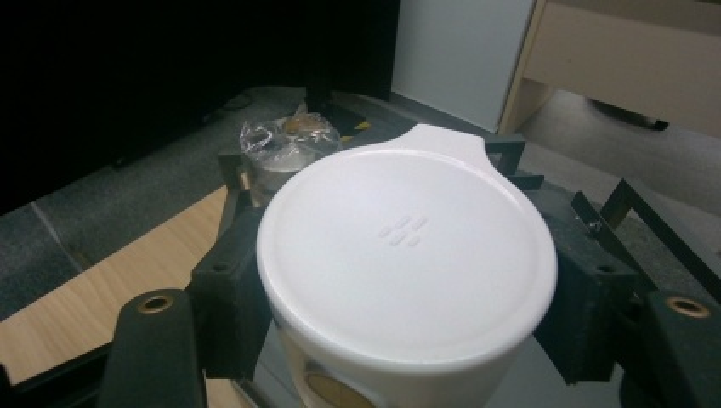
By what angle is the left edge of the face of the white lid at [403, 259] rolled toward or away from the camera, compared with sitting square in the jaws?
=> 0 deg
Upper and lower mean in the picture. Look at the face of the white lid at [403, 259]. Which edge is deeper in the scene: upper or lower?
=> the upper edge
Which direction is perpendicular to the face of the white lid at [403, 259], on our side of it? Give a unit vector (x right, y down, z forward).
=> (0.01, -0.69, -0.73)
